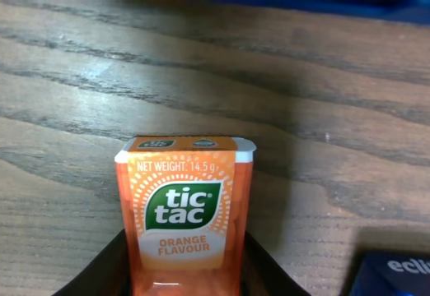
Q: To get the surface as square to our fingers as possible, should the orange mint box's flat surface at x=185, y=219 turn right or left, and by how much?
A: Turn it left by 4°
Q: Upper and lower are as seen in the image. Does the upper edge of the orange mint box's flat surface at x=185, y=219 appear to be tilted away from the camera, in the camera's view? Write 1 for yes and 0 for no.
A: 0
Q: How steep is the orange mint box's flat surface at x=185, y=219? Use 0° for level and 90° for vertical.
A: 2°
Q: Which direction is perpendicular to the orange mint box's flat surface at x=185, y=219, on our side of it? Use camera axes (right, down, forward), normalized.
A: (0.12, 0.23, -0.97)
